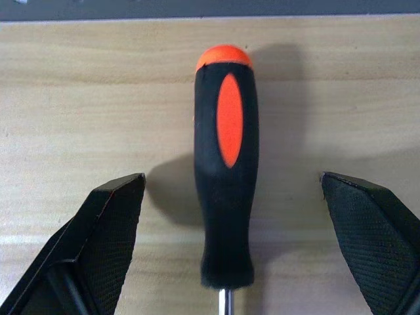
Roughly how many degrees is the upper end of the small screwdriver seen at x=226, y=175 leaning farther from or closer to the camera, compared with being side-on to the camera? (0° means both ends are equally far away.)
farther from the camera by 2°
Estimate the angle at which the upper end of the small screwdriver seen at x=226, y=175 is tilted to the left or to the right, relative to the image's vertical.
0°
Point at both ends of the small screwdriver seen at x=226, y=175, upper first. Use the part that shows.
x=225, y=44 and x=227, y=314
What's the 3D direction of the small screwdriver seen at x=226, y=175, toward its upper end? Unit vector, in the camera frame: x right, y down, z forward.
x=0.00, y=-1.00, z=0.10
